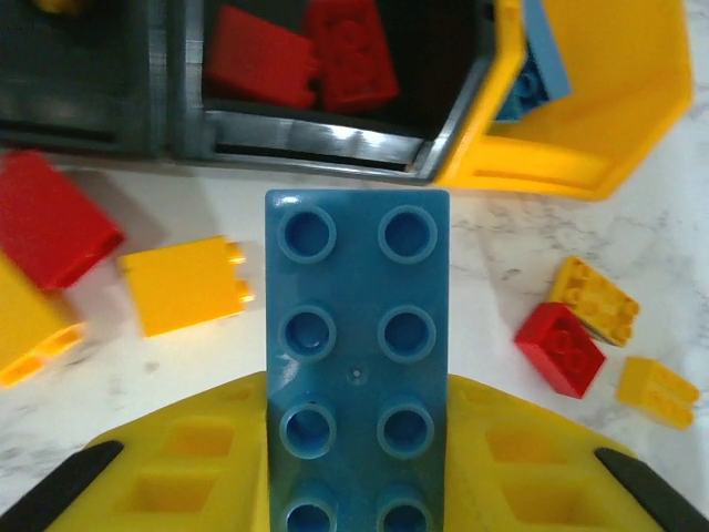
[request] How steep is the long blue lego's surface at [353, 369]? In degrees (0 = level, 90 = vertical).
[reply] 24 deg
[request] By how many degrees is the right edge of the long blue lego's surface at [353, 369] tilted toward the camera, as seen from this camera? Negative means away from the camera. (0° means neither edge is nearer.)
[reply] 0
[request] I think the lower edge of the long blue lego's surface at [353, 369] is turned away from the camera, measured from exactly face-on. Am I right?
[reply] Yes
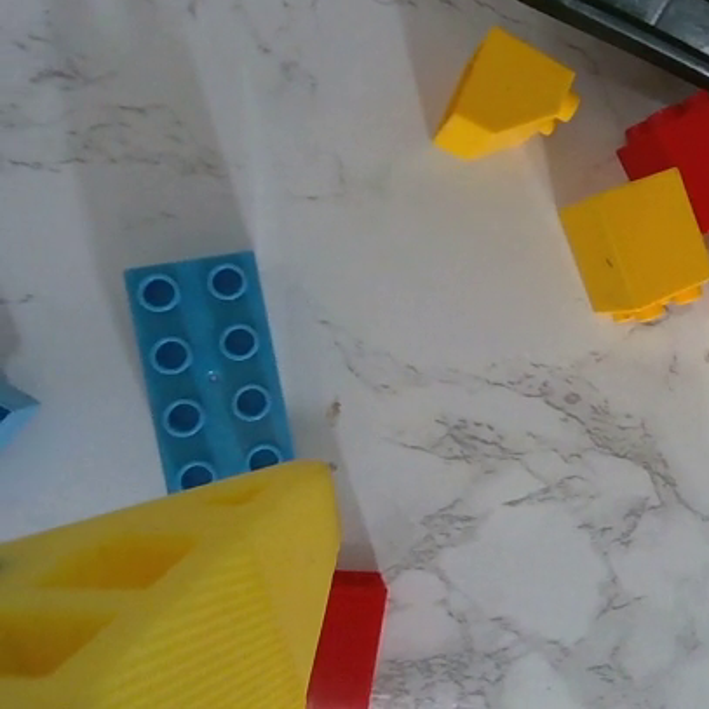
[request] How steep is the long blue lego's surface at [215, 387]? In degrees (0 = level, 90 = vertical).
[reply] 2 deg
